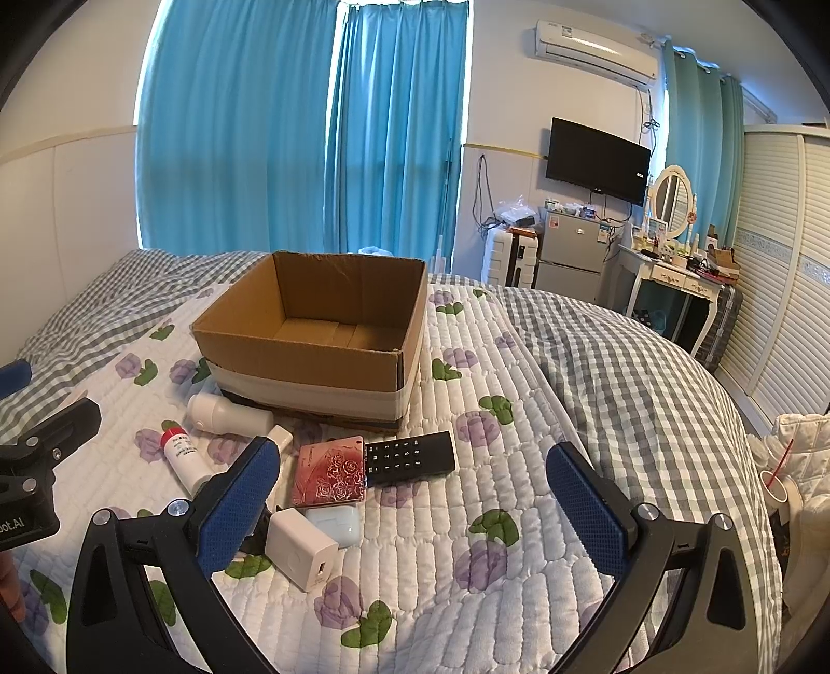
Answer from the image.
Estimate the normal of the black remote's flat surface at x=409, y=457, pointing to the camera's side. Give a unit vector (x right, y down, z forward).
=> [-0.13, -0.77, -0.62]
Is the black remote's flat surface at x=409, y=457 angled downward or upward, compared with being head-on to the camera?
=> up
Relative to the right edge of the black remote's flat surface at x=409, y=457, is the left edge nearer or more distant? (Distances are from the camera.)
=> more distant
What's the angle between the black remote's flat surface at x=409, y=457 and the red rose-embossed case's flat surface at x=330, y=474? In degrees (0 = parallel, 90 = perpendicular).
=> 8°
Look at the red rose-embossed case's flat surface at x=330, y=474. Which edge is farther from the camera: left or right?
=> left
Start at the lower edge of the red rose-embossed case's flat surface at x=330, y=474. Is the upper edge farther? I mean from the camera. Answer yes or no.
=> yes
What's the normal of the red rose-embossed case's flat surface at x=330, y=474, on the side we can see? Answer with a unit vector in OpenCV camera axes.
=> [-0.18, -0.84, -0.51]
